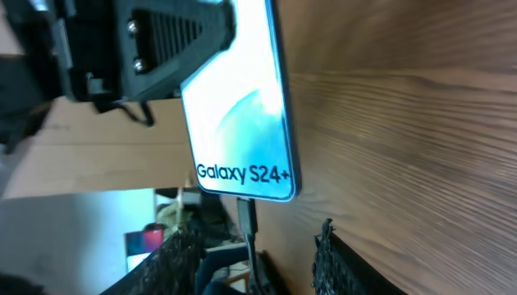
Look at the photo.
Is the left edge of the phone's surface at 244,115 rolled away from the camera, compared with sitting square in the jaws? yes
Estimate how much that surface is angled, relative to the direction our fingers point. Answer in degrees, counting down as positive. -8
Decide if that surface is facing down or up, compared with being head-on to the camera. down
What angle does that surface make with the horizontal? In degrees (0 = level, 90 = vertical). 31 deg
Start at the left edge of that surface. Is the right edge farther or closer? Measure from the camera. closer
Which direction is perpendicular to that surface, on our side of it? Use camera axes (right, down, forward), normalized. [-0.62, 0.23, -0.75]
